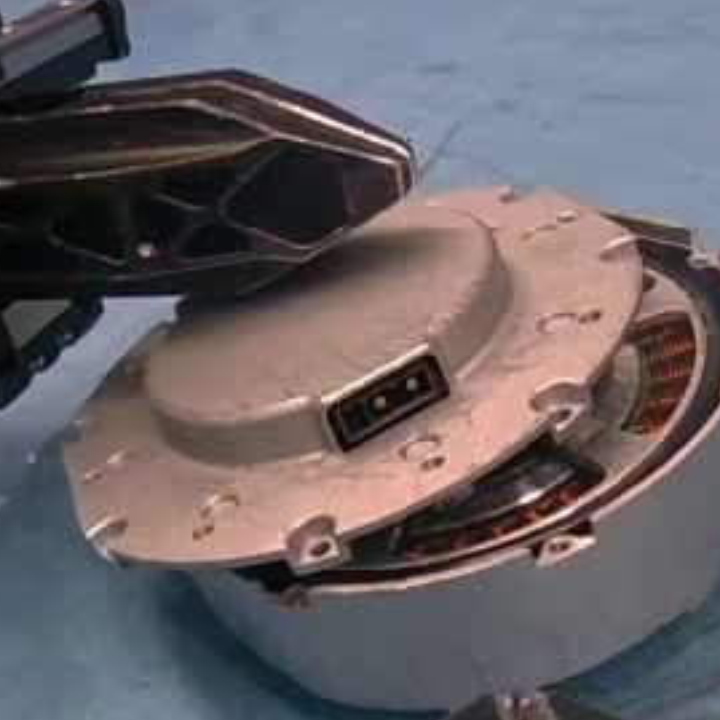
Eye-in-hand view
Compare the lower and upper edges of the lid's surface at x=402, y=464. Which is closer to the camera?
The lower edge
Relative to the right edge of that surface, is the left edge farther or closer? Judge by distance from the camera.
Farther
